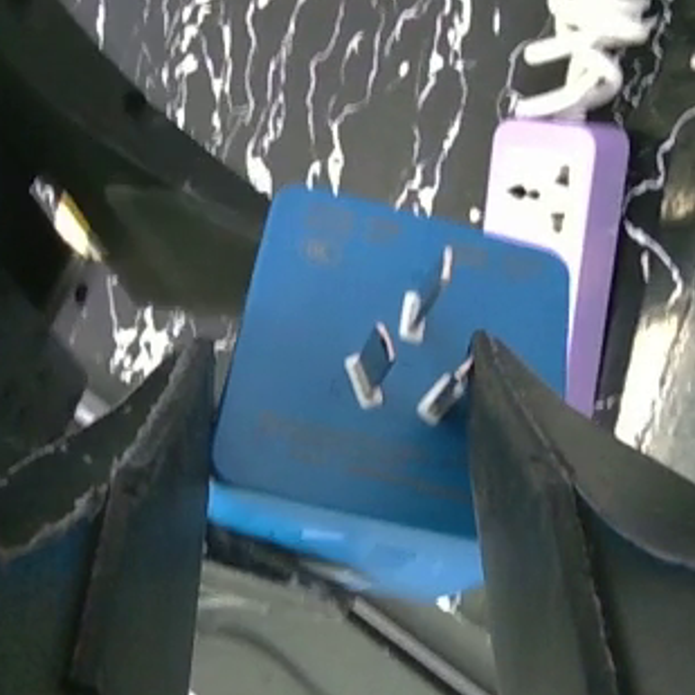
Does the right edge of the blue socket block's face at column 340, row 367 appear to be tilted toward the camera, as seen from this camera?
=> No.
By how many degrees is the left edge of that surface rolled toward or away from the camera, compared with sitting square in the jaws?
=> Toward the camera by 11°.
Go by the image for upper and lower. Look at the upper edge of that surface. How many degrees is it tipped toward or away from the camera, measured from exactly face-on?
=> Away from the camera by 24°.
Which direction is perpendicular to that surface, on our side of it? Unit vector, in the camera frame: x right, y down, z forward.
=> x=0.19, y=-0.42, z=-0.89
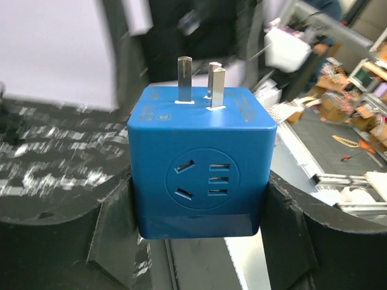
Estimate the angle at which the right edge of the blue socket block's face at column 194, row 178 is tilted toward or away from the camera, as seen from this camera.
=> Away from the camera by 2°.
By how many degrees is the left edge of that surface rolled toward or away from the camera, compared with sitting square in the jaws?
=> Toward the camera by 4°.
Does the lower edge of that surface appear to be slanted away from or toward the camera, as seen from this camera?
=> Away from the camera.
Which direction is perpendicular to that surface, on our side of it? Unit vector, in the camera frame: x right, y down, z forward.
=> x=0.03, y=0.45, z=-0.89
